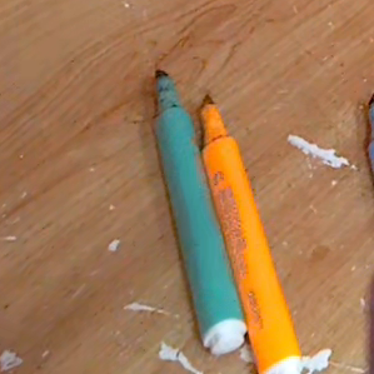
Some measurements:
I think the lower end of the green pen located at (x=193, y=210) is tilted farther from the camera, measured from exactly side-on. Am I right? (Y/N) N
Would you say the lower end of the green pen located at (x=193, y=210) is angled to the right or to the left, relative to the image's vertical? Right
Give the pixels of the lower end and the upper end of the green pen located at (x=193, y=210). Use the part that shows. (x=230, y=353) and (x=158, y=72)
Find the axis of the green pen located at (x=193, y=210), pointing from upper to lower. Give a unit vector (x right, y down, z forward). x=0.23, y=0.80, z=-0.55
